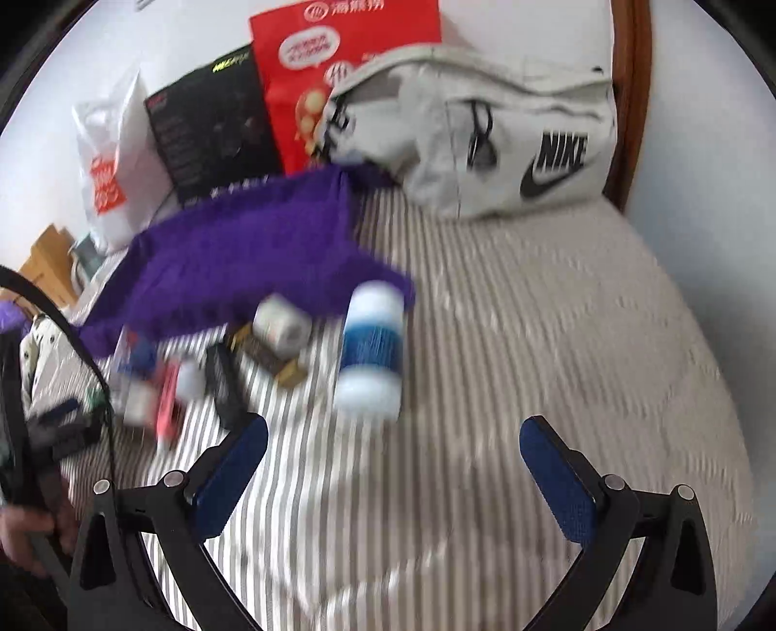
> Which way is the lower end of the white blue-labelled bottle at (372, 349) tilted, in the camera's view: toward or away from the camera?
Toward
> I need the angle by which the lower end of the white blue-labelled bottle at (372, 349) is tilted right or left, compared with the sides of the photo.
Left by 5 deg
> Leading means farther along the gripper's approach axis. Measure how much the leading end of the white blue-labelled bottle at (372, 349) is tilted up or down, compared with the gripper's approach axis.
Up by 40 deg
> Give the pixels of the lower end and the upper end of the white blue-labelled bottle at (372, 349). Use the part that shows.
(367, 417) and (378, 281)
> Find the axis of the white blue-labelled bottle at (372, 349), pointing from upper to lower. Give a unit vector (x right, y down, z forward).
[-0.04, 0.79, -0.61]
